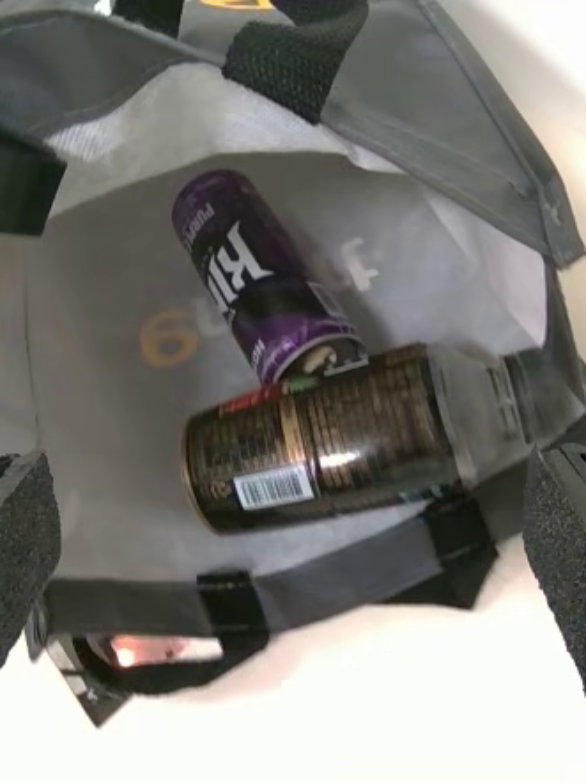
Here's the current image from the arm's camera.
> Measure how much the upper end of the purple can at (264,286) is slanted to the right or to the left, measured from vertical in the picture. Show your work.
Ends: upper (195,178); lower (328,386)
Result: To the left by 33°.
